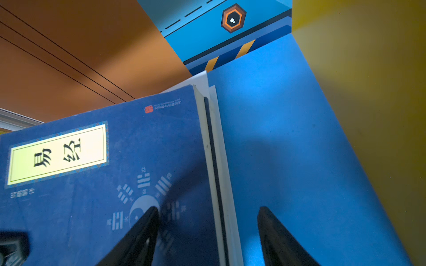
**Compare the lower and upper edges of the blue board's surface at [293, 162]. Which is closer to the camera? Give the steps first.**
Normal (right, down, forward): (-0.42, -0.35, -0.84)
Result: lower

